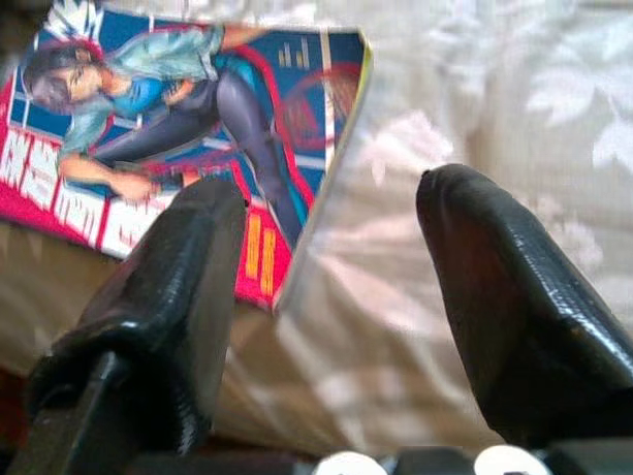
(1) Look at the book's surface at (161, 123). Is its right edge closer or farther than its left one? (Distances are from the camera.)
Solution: closer
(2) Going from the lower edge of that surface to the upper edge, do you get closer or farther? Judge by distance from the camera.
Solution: farther
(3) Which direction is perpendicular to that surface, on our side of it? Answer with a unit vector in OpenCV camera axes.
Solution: [-0.15, -0.35, -0.92]
